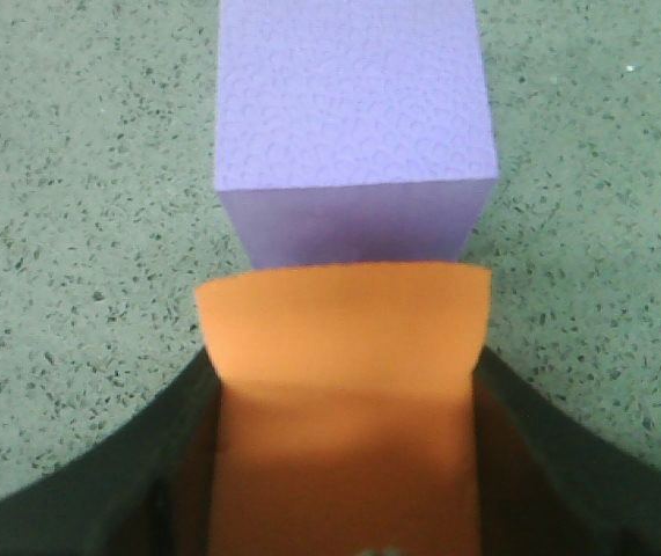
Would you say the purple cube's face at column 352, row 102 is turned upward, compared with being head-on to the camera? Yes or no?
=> Yes
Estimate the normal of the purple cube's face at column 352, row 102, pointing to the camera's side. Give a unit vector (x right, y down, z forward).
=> [-0.05, -0.31, -0.95]
